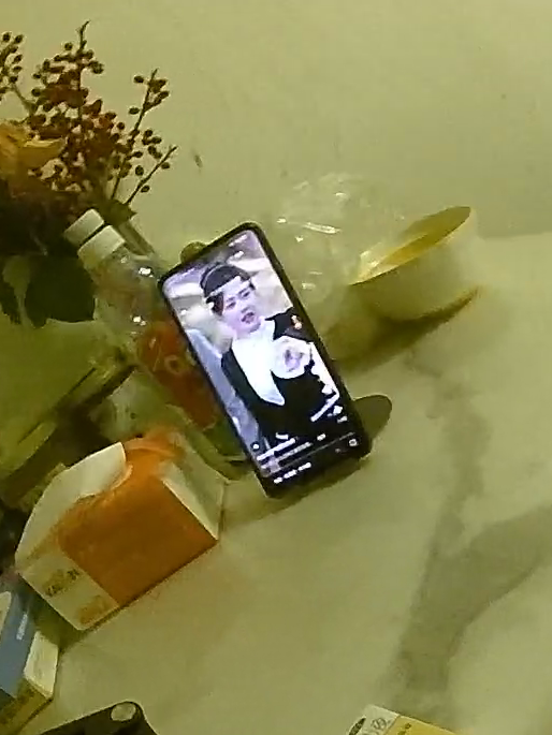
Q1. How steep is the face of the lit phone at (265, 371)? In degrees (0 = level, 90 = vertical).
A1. 66 degrees.

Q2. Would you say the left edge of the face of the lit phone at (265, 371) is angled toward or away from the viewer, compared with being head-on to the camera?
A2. Away from the viewer.

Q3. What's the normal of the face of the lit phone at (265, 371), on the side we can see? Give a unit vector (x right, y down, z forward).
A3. [-0.37, 0.04, -0.93]

